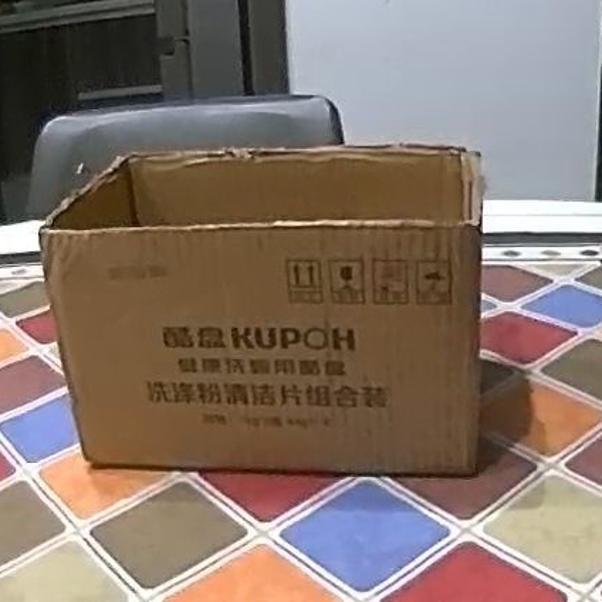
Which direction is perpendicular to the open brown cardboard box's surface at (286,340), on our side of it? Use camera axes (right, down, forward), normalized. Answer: (-0.17, 0.43, -0.89)
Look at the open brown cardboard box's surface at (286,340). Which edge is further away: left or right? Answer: left
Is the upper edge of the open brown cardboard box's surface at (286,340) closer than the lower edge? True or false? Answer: true
